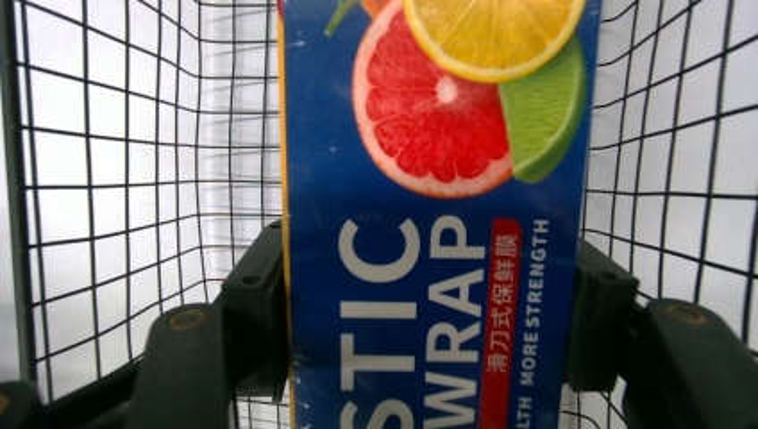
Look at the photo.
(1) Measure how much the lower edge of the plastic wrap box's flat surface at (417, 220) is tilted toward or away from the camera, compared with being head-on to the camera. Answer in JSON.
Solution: {"direction": "away", "degrees": 13}
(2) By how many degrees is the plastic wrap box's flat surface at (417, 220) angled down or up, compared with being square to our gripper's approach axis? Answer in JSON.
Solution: {"direction": "up", "degrees": 6}
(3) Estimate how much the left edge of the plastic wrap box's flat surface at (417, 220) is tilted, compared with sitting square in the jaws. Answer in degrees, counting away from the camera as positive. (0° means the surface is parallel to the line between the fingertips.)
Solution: 2
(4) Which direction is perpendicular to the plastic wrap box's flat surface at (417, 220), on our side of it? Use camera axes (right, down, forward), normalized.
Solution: (-0.04, 0.20, -0.98)
